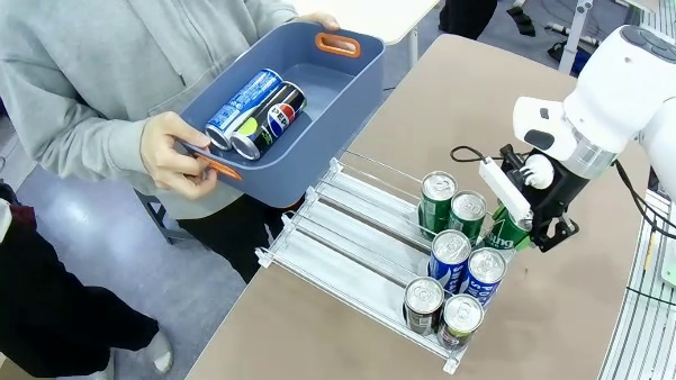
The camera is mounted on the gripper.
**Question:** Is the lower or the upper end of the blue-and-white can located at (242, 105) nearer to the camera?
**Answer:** lower

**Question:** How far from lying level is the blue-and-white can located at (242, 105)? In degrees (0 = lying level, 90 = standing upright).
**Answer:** 0°

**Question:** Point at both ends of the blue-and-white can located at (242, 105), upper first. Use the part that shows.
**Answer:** (276, 72) and (209, 140)

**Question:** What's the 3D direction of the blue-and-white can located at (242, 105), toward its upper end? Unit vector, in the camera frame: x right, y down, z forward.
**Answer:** x=0.55, y=-0.73, z=0.41

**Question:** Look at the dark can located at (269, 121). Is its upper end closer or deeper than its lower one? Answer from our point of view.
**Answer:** deeper

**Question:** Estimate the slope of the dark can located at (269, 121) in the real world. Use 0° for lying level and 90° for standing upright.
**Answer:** 2°

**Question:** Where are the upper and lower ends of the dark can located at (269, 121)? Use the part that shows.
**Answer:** (300, 90) and (239, 153)

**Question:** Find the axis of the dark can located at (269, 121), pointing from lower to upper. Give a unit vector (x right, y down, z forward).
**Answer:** x=0.54, y=-0.71, z=0.45

